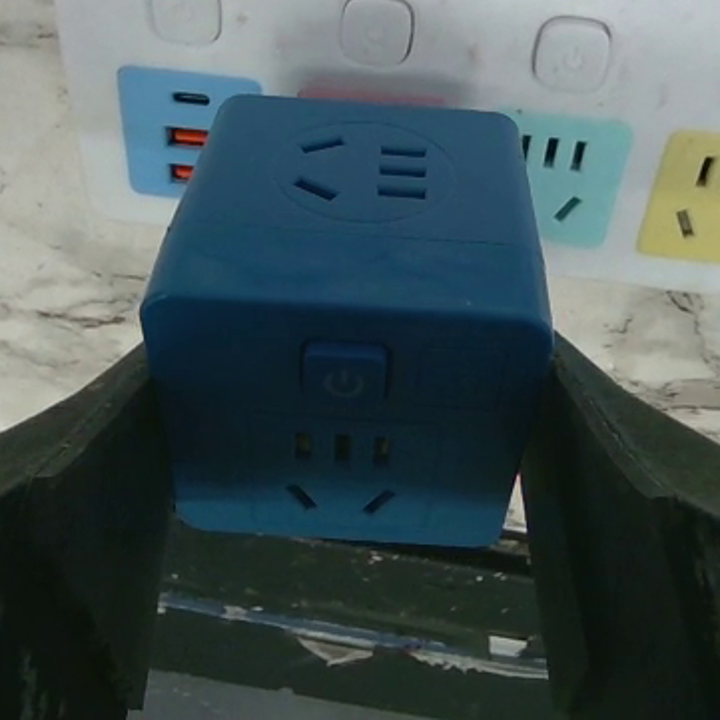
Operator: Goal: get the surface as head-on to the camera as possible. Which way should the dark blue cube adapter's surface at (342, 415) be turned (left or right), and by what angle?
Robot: turn it right by 6 degrees
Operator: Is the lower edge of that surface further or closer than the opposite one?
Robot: further
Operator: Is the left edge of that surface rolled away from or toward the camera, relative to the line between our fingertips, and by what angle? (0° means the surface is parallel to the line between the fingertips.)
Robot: away from the camera by 1 degree
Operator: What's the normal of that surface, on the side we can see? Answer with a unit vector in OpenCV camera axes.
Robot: (-0.06, 0.66, -0.75)
